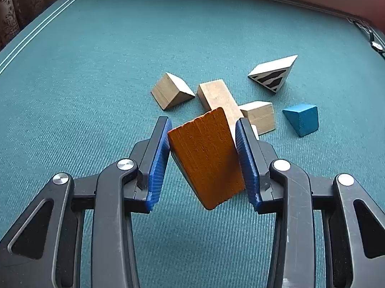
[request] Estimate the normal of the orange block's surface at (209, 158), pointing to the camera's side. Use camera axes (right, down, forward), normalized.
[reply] x=0.27, y=0.40, z=-0.88
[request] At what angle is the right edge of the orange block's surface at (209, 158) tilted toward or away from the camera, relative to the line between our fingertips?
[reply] away by 17 degrees
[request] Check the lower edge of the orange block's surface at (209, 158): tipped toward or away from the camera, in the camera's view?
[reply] away
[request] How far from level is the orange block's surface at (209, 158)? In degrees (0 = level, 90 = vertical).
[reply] 53 degrees
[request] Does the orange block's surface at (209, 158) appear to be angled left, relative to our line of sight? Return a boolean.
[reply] false
